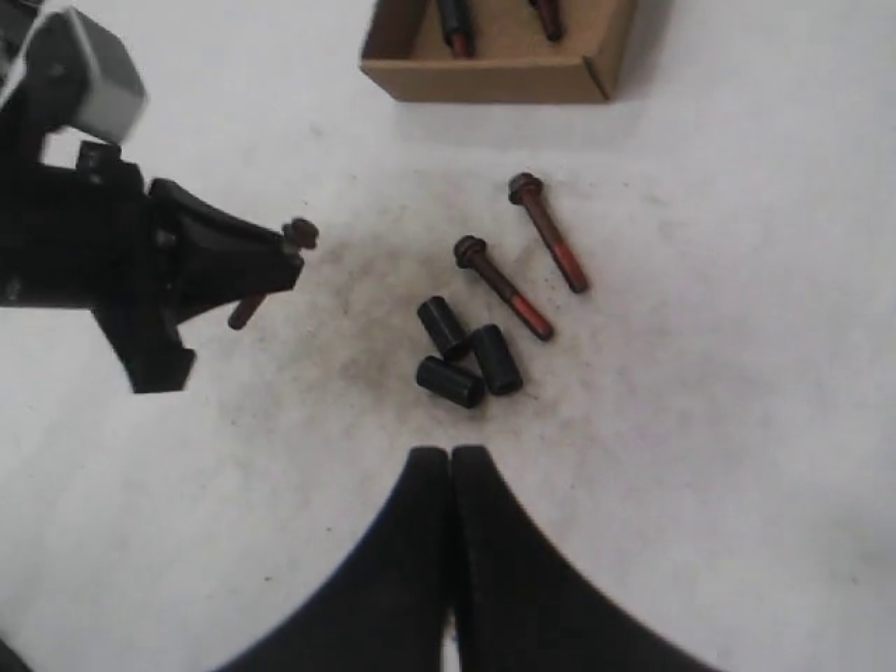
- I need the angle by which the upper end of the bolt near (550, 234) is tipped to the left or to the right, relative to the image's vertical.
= 29° left
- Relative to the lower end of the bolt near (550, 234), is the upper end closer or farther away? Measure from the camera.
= Farther away
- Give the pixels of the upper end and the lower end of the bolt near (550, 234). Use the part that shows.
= (517, 175) and (583, 292)
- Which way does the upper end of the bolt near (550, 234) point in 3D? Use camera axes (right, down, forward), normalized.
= (-0.37, -0.84, 0.40)
